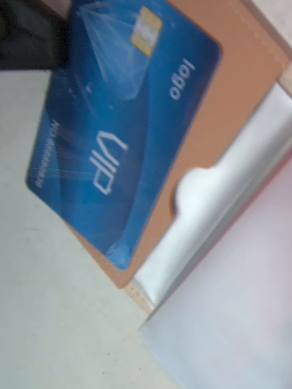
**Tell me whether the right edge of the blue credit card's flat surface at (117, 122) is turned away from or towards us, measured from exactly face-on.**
Towards us.

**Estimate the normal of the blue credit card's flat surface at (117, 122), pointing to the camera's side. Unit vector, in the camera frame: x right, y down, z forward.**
(-0.71, 0.07, -0.70)

